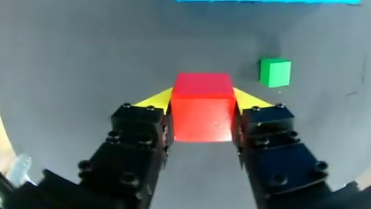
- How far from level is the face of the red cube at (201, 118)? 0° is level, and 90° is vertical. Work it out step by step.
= Normal (right, down, forward): [-0.11, 0.49, -0.87]
Up: [-0.01, 0.40, -0.92]
Result: 8 degrees
